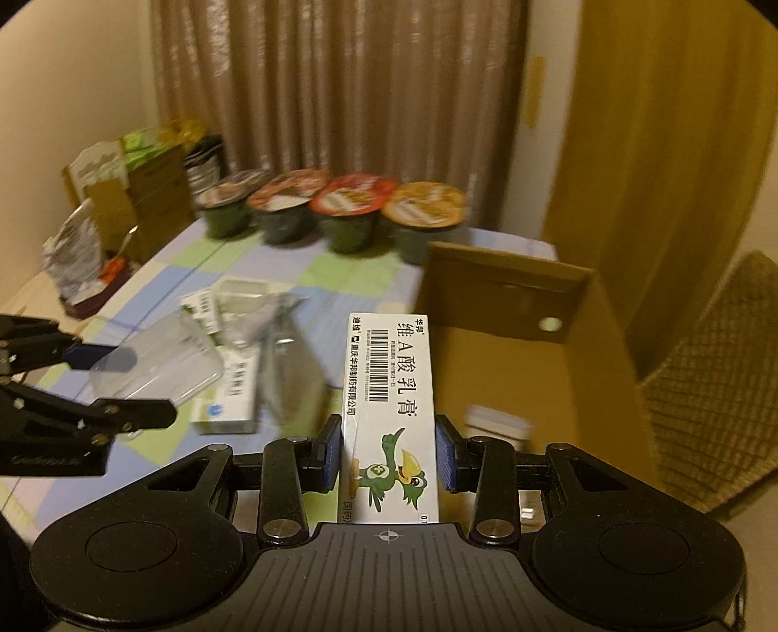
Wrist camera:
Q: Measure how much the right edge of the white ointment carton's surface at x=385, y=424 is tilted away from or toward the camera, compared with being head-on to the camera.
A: Away by 1 deg.
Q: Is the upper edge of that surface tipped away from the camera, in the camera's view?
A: Yes.
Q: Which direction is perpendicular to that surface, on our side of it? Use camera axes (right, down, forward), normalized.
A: [0.02, -0.61, -0.79]
